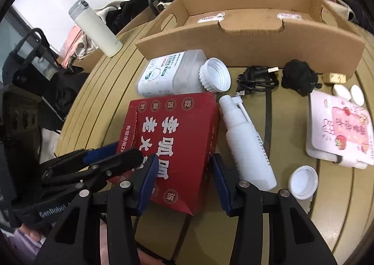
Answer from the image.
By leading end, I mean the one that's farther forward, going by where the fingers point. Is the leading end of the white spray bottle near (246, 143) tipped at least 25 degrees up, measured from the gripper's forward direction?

Yes

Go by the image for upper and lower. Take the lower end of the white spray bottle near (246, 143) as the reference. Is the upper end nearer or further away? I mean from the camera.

Further away

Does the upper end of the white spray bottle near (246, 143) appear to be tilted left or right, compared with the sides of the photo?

Left

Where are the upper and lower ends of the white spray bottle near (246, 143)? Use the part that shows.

(224, 95) and (263, 192)

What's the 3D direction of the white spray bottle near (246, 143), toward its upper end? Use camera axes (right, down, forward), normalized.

(-0.20, -0.85, 0.48)

